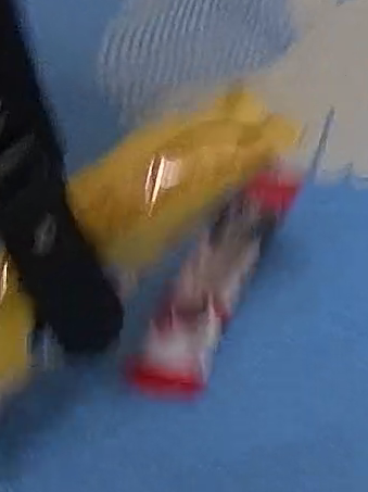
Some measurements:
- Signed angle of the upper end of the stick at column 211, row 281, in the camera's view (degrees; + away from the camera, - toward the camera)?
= 45
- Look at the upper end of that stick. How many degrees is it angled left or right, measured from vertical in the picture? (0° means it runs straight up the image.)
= right by 27°
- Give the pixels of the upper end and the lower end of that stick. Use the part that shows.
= column 276, row 166 and column 154, row 401
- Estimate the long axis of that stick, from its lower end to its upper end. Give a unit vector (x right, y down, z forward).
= x=0.39, y=-0.59, z=0.71
